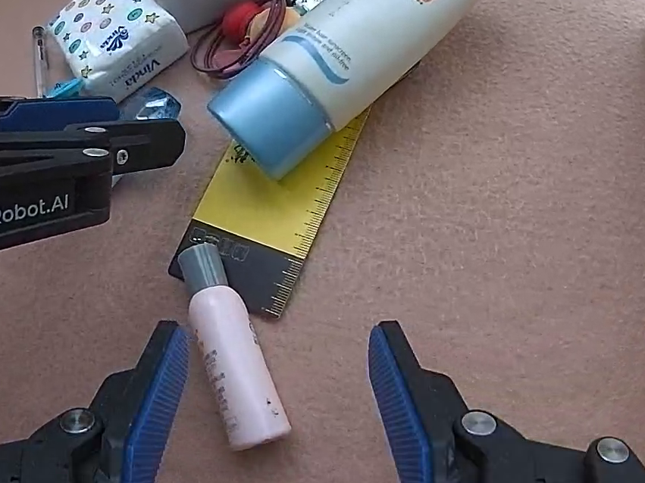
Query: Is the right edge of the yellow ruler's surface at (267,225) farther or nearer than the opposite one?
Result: Nearer.
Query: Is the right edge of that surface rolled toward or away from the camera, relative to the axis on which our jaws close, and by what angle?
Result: Toward the camera by 13°.
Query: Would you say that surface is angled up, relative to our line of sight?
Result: Yes.
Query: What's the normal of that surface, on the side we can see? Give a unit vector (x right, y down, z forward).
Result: (-0.13, -0.34, -0.93)
